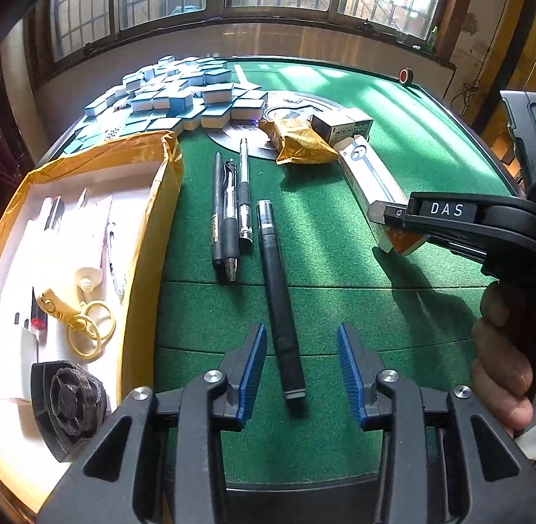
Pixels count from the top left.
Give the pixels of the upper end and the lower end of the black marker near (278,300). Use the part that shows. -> (263,200) and (297,399)
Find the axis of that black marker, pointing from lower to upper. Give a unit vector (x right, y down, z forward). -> x=-0.13, y=-0.86, z=0.49
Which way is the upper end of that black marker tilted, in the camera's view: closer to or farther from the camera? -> farther from the camera
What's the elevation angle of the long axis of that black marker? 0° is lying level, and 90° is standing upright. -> 2 degrees
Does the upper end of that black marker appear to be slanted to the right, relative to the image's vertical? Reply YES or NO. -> NO
